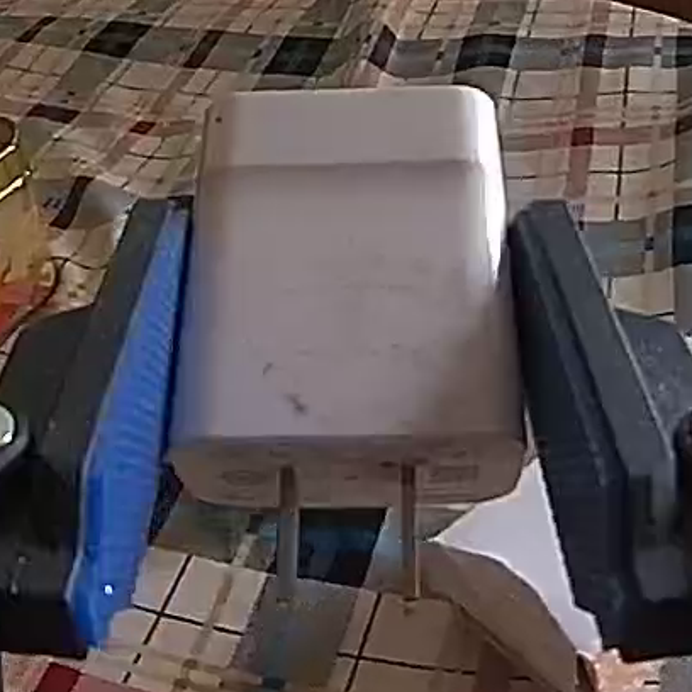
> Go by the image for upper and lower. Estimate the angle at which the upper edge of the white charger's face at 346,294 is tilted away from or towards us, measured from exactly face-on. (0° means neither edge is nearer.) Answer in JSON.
{"direction": "away", "degrees": 29}
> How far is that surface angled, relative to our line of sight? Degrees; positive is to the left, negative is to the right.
1
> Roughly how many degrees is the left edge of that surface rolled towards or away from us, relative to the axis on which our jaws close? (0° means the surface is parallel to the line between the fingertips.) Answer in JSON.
{"direction": "away", "degrees": 1}
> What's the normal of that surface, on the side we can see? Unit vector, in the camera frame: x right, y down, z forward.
x=-0.02, y=-0.45, z=-0.89
